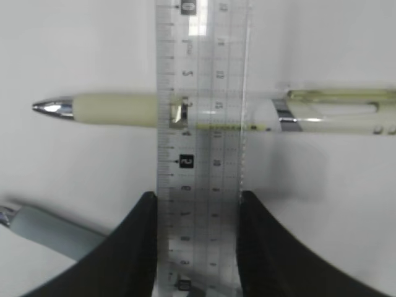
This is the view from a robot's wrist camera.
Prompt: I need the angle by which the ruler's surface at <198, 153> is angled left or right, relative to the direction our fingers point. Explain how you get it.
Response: Normal (right, down, forward): [0.01, 0.27, -0.96]
Fingers: [-0.02, -0.45, 0.89]
Result: 1 degree left

